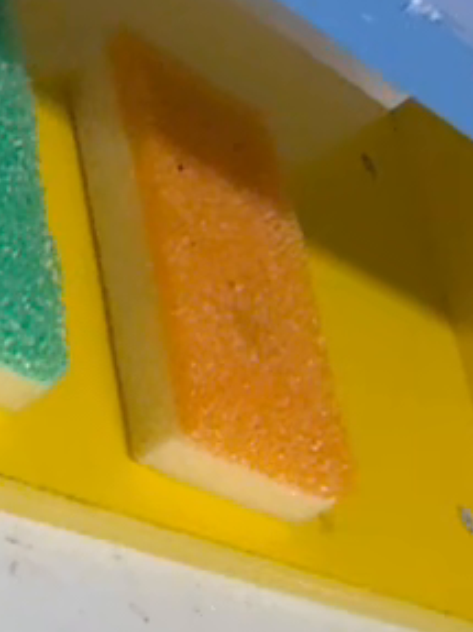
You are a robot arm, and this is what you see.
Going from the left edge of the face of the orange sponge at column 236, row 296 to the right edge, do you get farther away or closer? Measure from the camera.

Farther away.

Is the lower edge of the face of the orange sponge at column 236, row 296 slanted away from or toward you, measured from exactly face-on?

Toward.

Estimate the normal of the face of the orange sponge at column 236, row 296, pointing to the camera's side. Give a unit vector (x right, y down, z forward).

(0.76, -0.45, -0.47)

